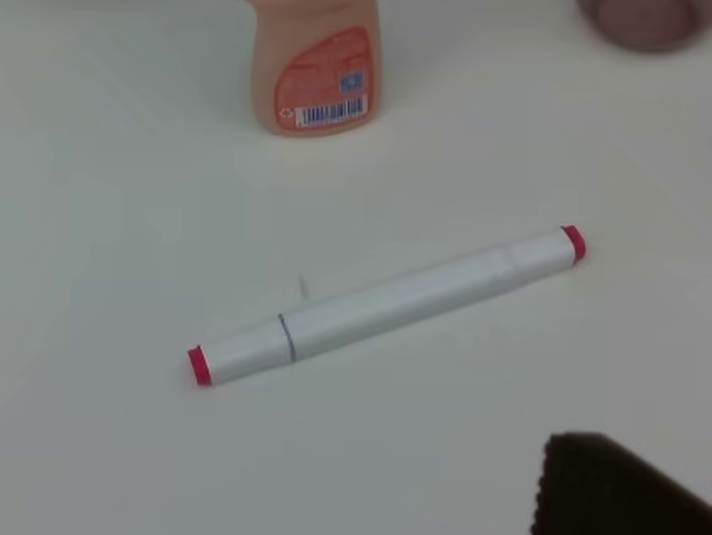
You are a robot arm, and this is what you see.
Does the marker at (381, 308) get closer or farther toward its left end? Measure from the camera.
closer
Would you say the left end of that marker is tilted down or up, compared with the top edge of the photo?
down
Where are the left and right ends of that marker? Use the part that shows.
(193, 370) and (585, 242)
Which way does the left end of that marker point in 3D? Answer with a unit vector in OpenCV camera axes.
x=-0.92, y=0.31, z=-0.24
